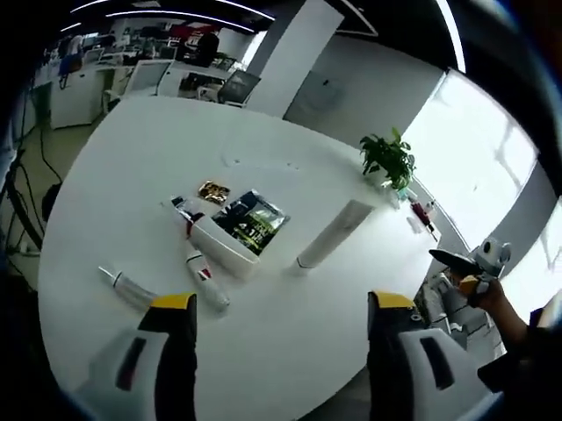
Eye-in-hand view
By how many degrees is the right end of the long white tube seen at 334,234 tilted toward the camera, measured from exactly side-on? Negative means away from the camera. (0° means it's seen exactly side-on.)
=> 33
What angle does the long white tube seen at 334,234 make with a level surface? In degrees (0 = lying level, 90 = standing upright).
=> 88 deg
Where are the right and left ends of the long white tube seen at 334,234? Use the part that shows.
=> 367,200 and 299,267
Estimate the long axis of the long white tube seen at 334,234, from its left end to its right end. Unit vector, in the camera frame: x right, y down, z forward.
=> x=0.46, y=-0.68, z=-0.58
